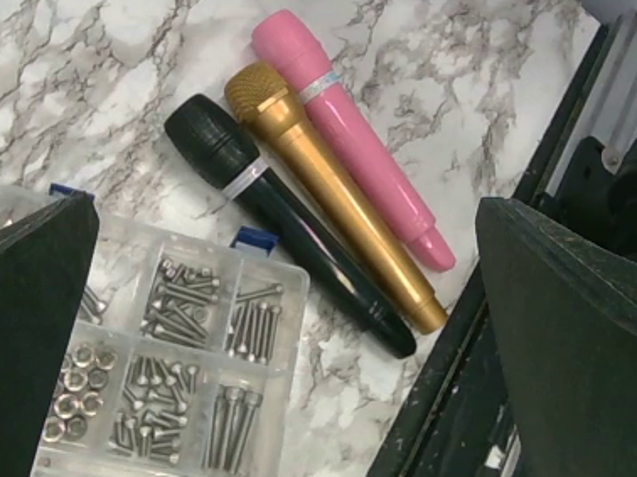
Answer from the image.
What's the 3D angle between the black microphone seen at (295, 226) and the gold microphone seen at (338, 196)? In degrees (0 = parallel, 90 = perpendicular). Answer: 6 deg
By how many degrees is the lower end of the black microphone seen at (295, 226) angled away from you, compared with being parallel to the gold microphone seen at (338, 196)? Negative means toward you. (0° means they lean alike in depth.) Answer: 3
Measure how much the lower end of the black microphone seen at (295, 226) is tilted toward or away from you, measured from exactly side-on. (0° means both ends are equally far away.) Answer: 11 deg away from me
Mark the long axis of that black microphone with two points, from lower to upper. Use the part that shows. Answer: (413, 353) and (182, 104)
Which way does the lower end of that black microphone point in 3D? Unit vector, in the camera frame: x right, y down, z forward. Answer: x=0.67, y=0.71, z=0.22
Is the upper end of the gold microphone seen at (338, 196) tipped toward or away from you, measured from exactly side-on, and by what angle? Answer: 8 deg toward me
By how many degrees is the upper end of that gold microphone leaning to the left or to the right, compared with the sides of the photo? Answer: 37 deg to the left
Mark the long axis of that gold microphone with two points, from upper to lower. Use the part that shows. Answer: (242, 69) and (439, 327)
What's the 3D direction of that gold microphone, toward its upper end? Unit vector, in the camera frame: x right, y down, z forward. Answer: x=-0.61, y=-0.78, z=-0.16
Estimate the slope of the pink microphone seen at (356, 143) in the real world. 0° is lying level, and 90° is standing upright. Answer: 5 deg
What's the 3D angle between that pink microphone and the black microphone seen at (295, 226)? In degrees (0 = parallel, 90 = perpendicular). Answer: 9 deg
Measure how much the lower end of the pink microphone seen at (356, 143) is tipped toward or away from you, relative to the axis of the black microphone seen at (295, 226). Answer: 6 deg toward me
